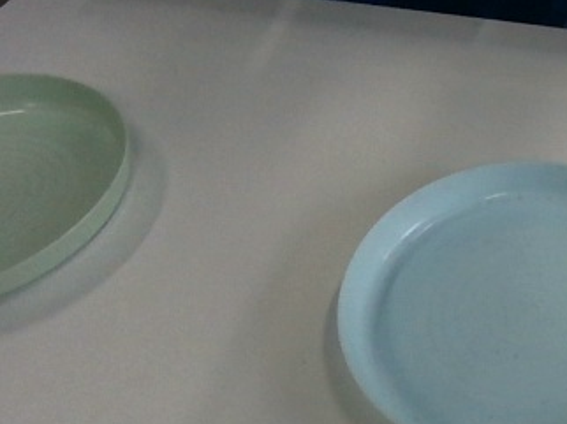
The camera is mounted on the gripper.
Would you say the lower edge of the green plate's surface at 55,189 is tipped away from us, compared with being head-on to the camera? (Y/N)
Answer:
N
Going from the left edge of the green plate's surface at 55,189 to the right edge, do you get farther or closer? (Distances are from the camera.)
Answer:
Closer.
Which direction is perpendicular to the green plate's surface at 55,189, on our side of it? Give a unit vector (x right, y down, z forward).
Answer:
(-0.32, -0.66, -0.68)
